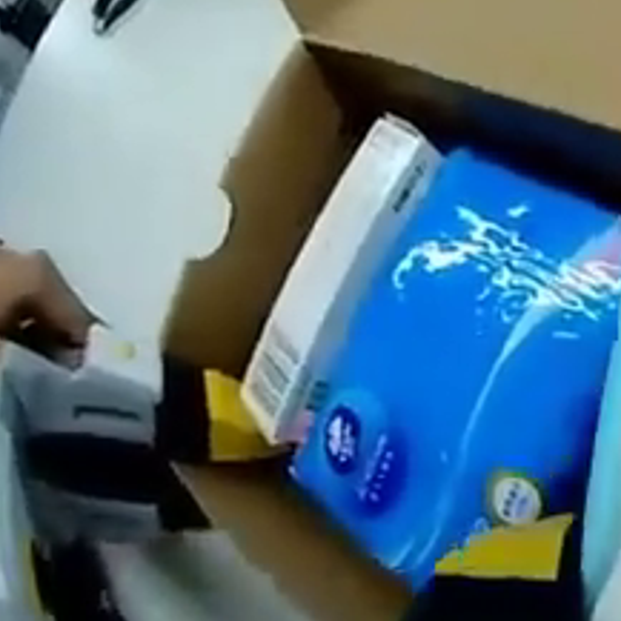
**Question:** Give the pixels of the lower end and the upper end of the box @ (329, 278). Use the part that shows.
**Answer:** (260, 434) and (416, 131)

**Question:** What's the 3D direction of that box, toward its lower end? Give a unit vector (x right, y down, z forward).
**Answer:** x=-0.48, y=0.86, z=0.15

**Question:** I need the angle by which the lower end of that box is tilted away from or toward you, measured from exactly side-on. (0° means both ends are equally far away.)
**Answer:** 5° away from me

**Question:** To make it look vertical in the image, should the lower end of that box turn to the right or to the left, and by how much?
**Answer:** turn it 27° to the right

